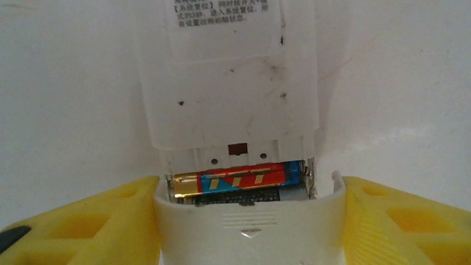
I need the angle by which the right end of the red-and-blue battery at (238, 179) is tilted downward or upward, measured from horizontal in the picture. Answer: 6 degrees up
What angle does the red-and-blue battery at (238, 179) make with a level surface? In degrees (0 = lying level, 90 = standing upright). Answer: 1 degree
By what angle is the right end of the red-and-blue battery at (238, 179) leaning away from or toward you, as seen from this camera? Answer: 1 degree toward
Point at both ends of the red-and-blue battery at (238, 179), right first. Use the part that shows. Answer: (302, 172) and (172, 185)
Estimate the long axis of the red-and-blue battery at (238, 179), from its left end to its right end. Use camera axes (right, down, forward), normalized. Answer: [1.00, -0.09, -0.01]
